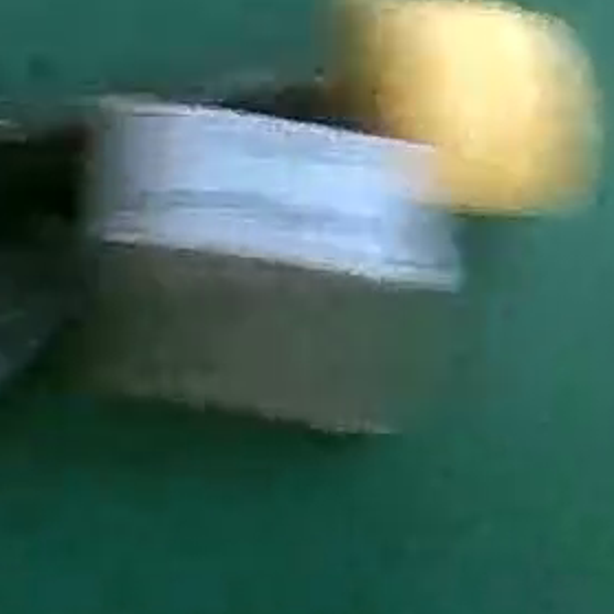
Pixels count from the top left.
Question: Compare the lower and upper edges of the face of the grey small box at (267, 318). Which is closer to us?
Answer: the upper edge

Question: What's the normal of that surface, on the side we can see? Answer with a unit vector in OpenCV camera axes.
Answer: x=0.01, y=0.67, z=-0.74

